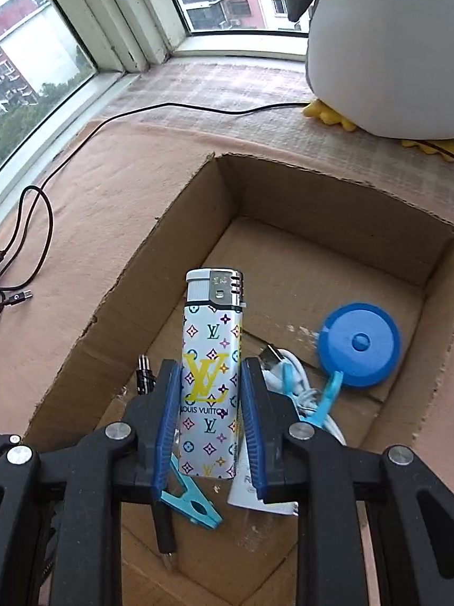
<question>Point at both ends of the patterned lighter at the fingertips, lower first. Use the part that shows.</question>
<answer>205,478 and 216,269</answer>
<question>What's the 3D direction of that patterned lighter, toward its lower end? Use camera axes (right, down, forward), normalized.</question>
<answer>[-0.04, 0.99, -0.16]</answer>
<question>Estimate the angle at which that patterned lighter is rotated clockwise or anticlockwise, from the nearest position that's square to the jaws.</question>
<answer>clockwise by 3°</answer>
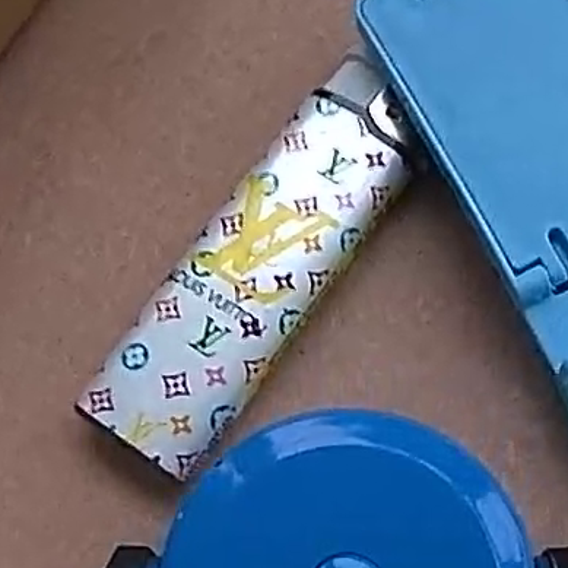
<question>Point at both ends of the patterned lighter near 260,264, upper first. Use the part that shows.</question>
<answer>399,83 and 125,448</answer>
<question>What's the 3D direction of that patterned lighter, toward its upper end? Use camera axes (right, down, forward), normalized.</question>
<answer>[0.58, -0.78, 0.24]</answer>
